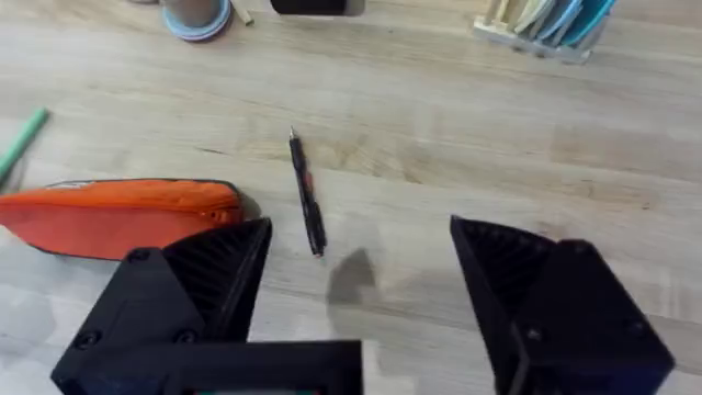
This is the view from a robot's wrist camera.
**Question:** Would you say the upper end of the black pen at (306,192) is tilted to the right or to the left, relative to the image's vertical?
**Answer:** To the left.

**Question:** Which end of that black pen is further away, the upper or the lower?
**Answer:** The upper end.

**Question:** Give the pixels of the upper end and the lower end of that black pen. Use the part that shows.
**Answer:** (291,126) and (321,256)

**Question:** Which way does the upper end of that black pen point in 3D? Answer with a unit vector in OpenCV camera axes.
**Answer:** (-0.24, -0.94, 0.25)

